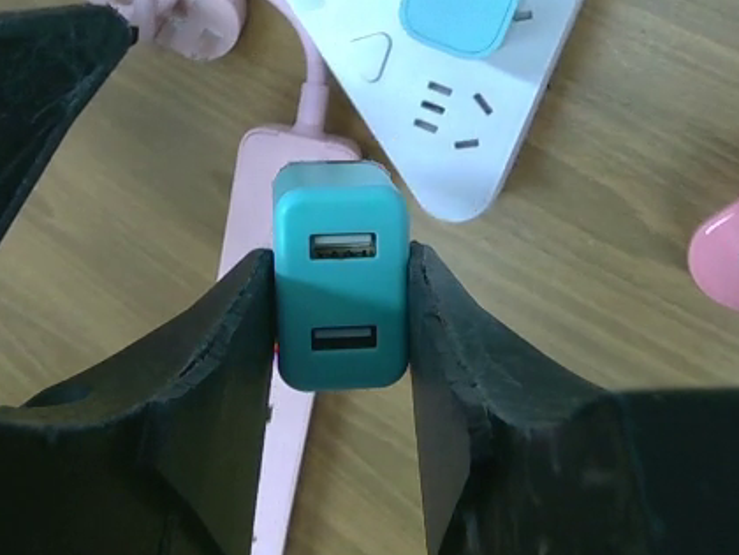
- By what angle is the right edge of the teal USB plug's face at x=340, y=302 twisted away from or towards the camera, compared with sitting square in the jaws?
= Away by 3 deg.
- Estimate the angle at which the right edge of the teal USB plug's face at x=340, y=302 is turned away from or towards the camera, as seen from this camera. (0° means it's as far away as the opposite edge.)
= Away by 1 deg.
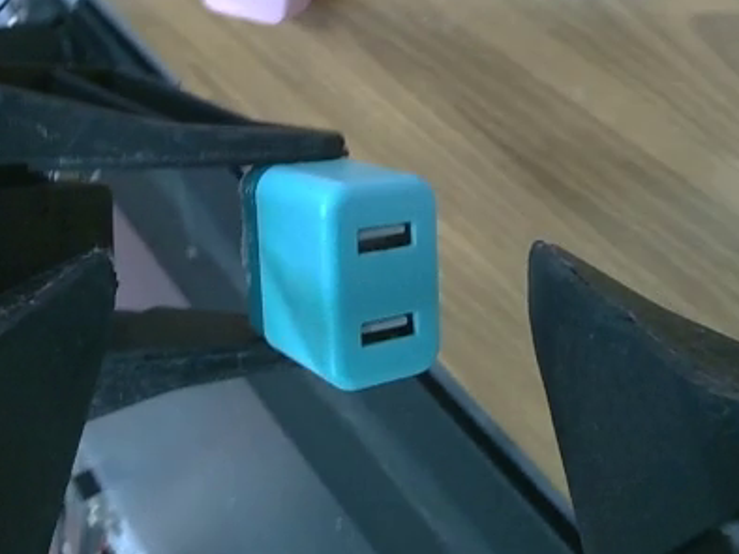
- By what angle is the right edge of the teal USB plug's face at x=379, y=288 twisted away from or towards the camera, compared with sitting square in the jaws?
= Away by 24 deg.
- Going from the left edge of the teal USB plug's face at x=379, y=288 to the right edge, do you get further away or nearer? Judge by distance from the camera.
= Further away.
